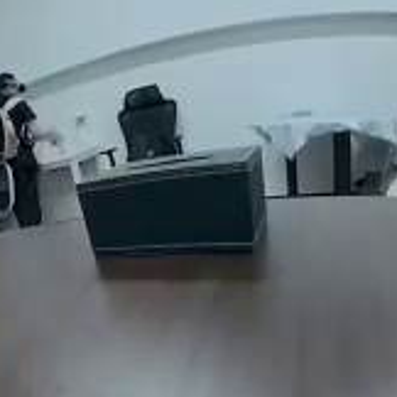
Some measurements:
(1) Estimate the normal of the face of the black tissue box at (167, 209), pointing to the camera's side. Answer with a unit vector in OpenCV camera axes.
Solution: (-0.27, 0.24, -0.93)
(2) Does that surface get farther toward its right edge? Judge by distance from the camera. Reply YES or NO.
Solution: NO
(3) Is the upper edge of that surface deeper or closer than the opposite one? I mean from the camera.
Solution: Closer
